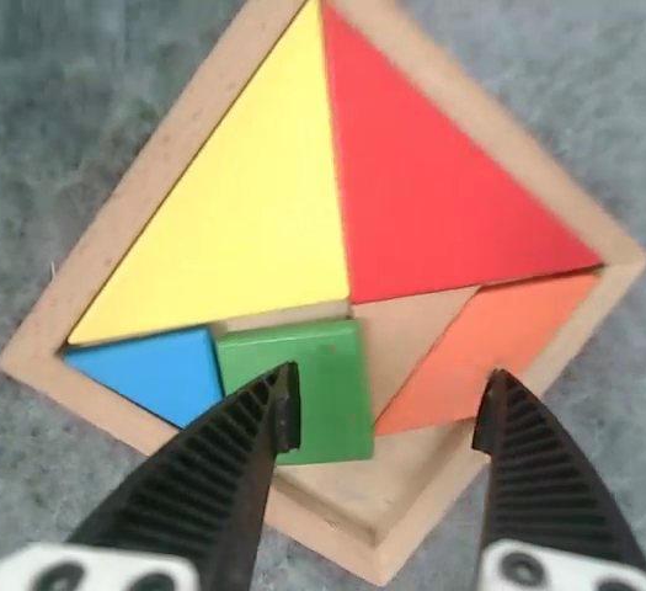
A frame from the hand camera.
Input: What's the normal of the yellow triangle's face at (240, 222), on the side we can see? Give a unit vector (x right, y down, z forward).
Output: x=0.11, y=0.23, z=-0.97
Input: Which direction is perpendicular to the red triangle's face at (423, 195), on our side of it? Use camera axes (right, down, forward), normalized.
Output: x=0.12, y=0.21, z=-0.97
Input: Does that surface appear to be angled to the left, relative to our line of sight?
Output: nope
